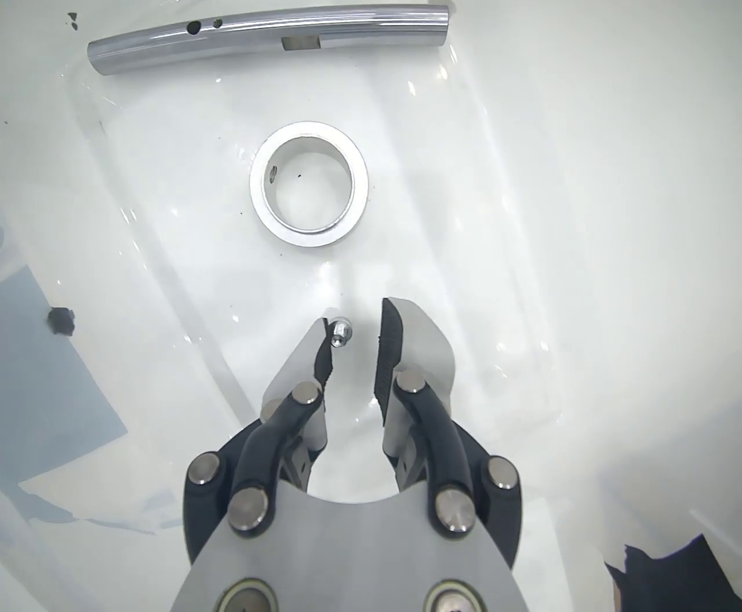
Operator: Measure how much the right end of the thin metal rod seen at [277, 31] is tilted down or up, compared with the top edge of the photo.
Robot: 6 degrees up
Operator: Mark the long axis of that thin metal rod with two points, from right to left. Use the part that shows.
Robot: [448, 23] and [90, 62]
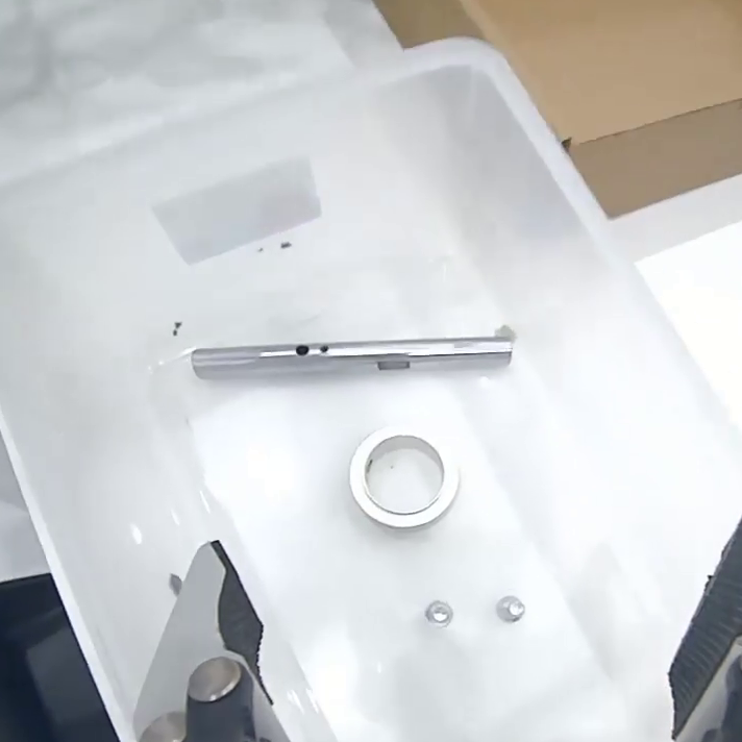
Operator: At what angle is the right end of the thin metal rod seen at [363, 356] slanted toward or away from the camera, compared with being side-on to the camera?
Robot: 4 degrees toward
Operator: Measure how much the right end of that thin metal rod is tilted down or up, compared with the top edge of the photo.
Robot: 3 degrees up
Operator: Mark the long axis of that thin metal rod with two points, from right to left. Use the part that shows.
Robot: [513, 348] and [191, 367]
